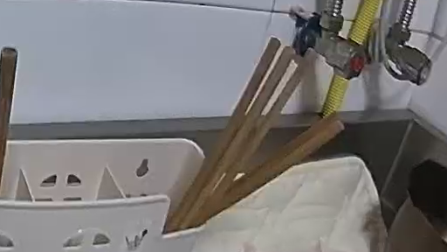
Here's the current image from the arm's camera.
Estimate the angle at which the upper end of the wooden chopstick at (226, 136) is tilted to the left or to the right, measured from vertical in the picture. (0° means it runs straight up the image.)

29 degrees right.

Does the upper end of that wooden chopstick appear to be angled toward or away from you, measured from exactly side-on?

Toward.

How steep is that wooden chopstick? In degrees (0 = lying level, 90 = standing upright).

79 degrees.

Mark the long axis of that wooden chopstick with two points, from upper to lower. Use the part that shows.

(276, 38) and (169, 232)

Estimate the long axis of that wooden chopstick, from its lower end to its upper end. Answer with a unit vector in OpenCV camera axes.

(0.46, -0.81, -0.37)

